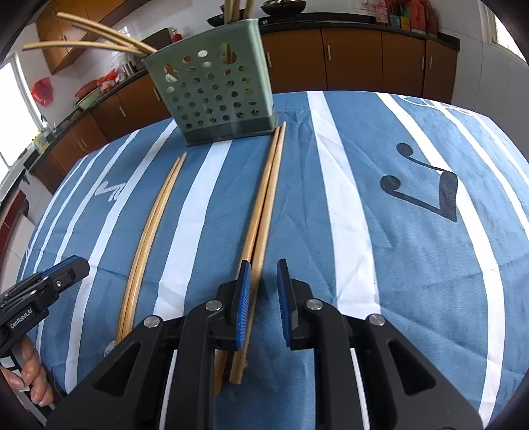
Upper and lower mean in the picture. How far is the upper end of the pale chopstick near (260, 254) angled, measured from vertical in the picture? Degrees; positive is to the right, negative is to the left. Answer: 10
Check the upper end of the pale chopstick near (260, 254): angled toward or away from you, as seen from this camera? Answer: Away.
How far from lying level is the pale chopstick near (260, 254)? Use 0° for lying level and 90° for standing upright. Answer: 1°.
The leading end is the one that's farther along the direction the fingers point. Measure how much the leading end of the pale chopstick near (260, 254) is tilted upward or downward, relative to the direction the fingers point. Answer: Up by 41°.
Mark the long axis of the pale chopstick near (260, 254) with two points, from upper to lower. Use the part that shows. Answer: (282, 121) and (237, 384)
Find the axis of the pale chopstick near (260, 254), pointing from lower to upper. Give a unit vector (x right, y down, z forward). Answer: (0.15, -0.82, 0.56)
